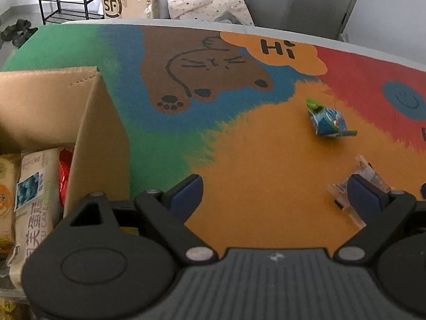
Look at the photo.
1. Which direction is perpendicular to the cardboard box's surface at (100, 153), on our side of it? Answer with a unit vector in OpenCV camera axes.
(0.99, -0.12, 0.01)
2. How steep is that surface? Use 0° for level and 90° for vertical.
84°
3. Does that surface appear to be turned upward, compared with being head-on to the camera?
Yes
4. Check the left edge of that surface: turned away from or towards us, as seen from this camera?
Towards us
